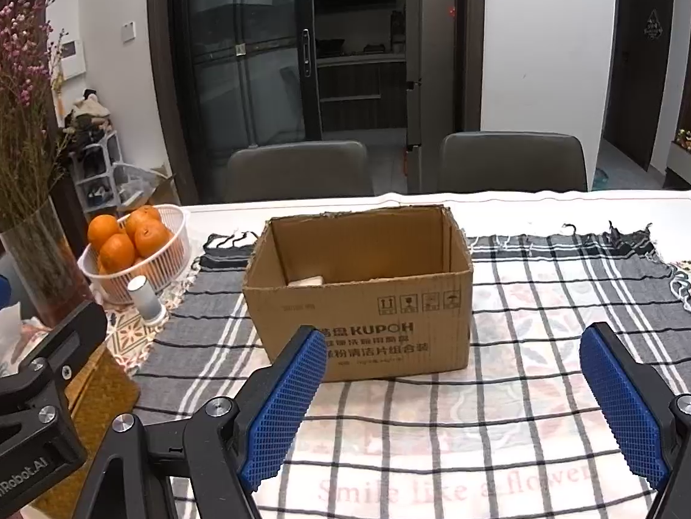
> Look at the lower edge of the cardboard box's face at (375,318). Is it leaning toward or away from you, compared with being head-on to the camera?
away
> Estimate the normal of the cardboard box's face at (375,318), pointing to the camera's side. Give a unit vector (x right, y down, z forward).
x=-0.06, y=0.58, z=-0.81
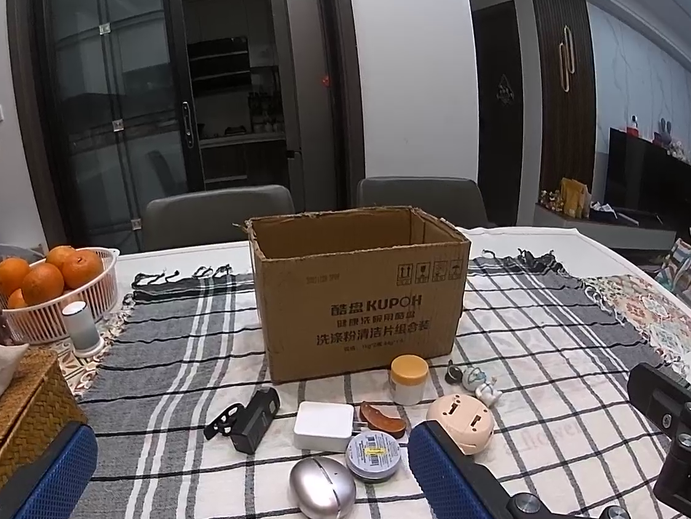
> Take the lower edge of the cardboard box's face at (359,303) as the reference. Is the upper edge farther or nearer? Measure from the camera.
nearer
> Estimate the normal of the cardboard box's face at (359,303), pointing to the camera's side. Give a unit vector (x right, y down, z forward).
x=0.29, y=0.38, z=-0.88
